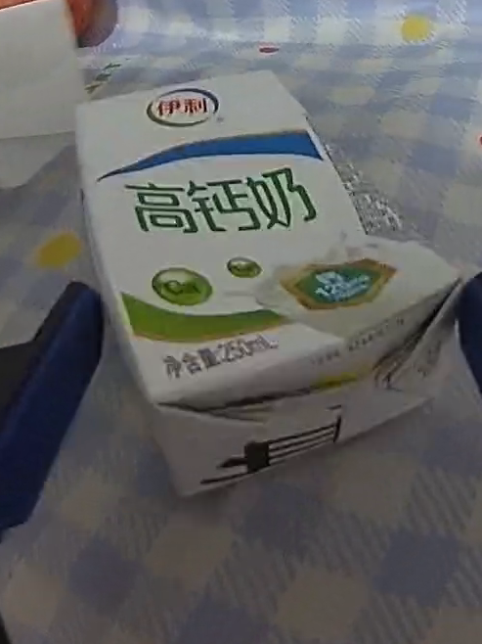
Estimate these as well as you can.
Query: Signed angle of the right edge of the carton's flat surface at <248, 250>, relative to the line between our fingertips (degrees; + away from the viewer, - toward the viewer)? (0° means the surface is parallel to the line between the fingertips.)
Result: 0
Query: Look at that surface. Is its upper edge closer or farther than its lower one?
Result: Farther
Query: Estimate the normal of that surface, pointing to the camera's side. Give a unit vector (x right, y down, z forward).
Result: [-0.03, -0.65, -0.76]
